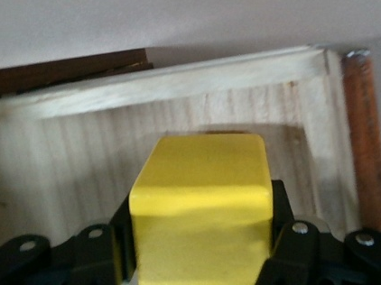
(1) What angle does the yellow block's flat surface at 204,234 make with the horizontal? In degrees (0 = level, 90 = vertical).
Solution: 10°
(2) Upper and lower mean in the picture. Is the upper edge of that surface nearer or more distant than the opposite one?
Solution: Nearer
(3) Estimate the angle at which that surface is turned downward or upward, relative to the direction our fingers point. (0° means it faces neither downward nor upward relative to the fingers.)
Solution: Downward by 3°
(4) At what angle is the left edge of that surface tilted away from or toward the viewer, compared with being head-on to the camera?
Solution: Away from the viewer by 7°
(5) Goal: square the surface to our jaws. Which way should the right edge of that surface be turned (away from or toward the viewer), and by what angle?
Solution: Turn it away from the viewer by 3°
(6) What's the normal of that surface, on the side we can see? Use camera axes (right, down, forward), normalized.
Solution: x=-0.15, y=0.37, z=-0.92
